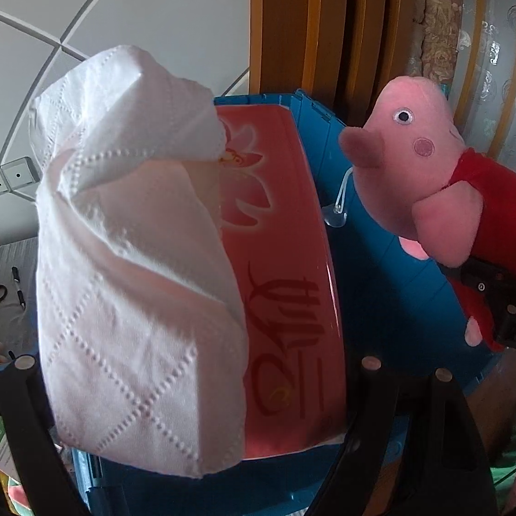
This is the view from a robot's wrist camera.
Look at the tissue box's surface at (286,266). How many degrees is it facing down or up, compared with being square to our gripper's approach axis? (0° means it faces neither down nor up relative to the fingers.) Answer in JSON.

{"direction": "up", "degrees": 43}

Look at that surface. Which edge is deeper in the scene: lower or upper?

The upper edge.

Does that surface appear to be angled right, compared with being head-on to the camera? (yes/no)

Yes.

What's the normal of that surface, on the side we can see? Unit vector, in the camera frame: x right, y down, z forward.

[0.08, -0.38, -0.92]

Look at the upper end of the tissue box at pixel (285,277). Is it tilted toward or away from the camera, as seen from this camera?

Away.

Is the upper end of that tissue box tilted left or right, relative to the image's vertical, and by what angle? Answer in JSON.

{"direction": "left", "degrees": 8}

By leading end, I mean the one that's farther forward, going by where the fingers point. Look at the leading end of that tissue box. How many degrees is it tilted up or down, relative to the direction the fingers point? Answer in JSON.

{"direction": "up", "degrees": 47}

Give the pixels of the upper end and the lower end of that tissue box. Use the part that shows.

(249,99) and (297,455)

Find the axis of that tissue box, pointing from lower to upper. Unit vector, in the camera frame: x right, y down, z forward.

[-0.11, -0.92, 0.37]

